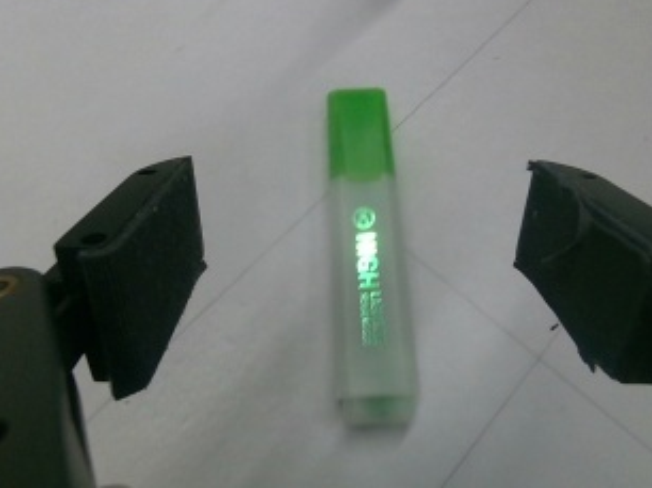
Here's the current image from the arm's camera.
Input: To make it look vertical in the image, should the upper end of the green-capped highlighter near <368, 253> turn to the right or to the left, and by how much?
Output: Turn it right by 5 degrees
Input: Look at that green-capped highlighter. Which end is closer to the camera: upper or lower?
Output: Lower
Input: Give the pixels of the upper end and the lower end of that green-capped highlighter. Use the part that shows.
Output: <353, 89> and <383, 424>
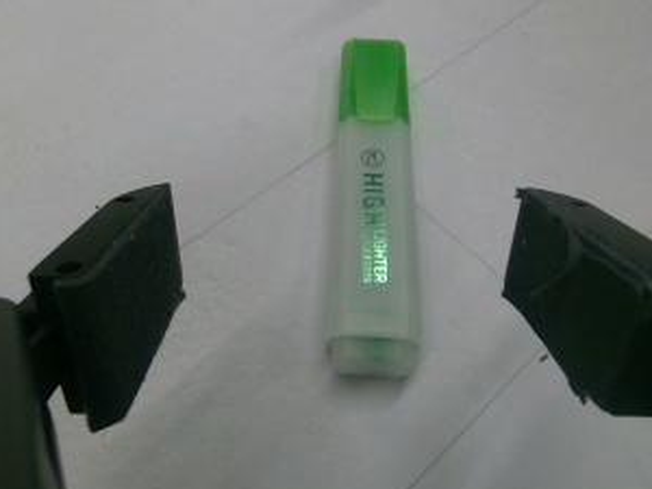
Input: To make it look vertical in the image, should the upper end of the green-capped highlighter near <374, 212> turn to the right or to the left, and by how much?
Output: Turn it left by 1 degree
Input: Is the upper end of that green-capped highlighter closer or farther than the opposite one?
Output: Farther
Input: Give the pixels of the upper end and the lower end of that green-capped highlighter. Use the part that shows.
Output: <377, 38> and <371, 375>
